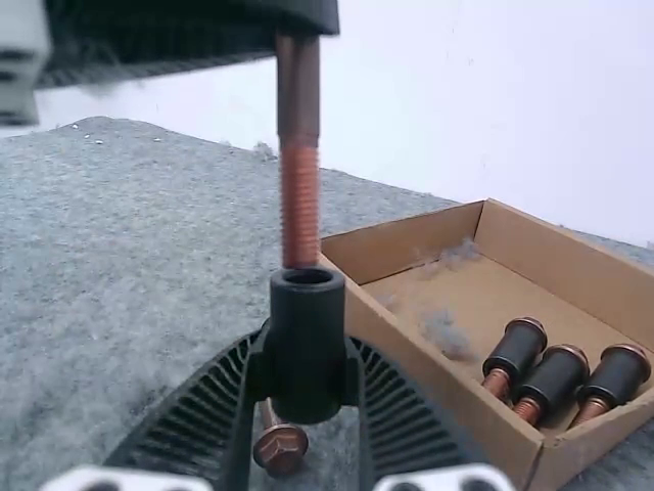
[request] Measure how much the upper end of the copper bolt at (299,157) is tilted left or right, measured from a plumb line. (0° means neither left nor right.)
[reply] left by 2 degrees
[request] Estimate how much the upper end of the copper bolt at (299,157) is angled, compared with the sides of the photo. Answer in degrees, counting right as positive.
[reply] 0
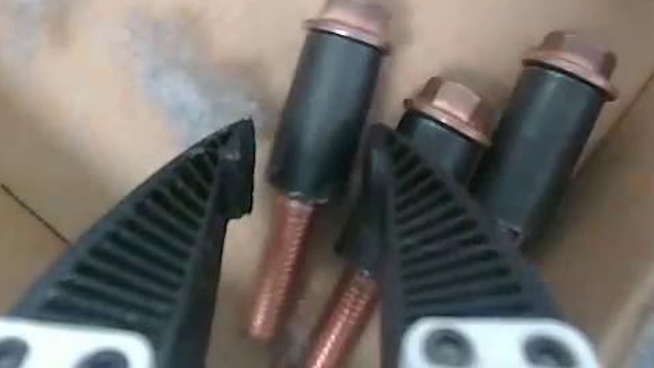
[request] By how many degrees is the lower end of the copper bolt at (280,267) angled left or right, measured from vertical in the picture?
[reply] left by 13 degrees
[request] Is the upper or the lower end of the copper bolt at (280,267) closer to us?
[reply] the upper end
